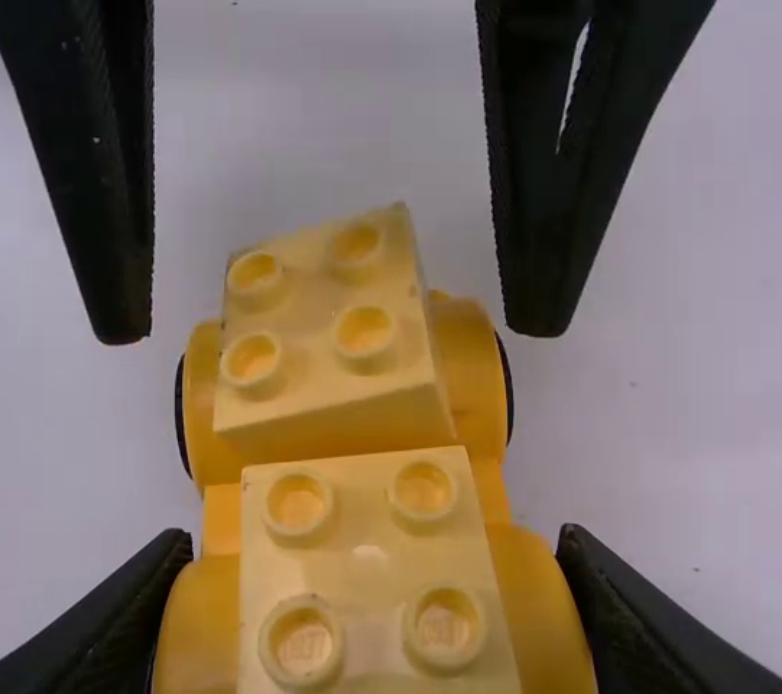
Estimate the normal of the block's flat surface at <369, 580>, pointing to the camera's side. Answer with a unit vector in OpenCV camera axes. (-0.03, -0.57, -0.82)
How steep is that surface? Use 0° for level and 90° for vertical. 5 degrees.
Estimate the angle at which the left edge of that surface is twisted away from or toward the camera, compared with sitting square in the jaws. Away from the camera by 3 degrees.
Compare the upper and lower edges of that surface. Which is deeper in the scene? The upper edge.
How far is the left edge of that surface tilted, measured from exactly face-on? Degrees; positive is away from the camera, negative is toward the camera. 4
